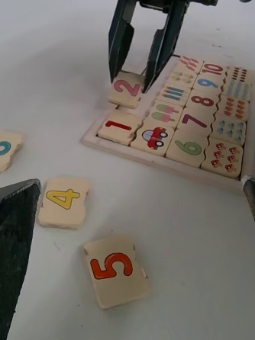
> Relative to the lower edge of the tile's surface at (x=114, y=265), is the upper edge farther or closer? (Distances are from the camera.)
Farther.
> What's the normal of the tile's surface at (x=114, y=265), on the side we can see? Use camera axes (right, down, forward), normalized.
x=0.11, y=-0.71, z=-0.69
